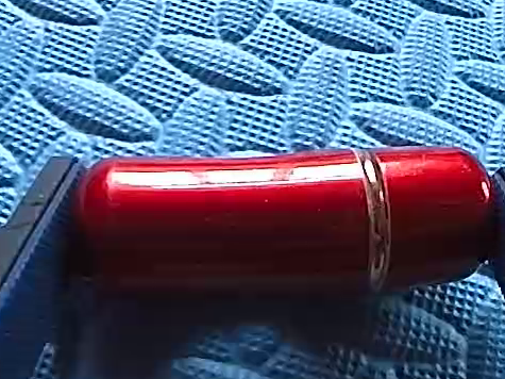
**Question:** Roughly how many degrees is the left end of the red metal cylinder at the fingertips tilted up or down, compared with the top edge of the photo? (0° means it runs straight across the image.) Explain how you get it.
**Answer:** Ends: left (75, 225); right (493, 210)
Result: down by 2 deg

